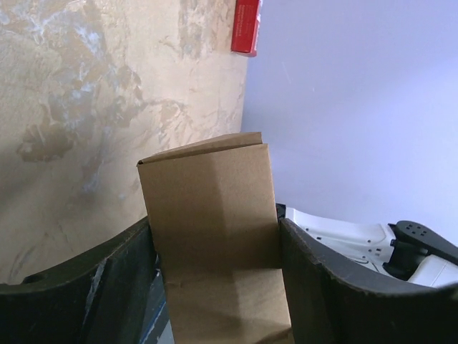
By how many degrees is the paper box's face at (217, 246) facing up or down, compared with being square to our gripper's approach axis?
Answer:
up by 40 degrees
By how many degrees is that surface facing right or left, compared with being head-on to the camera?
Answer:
right by 4 degrees
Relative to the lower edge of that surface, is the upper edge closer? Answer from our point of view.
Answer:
yes
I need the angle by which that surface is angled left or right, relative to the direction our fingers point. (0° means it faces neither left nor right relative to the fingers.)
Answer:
right by 8 degrees
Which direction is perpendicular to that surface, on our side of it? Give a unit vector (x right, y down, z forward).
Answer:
[0.10, 0.13, -0.99]
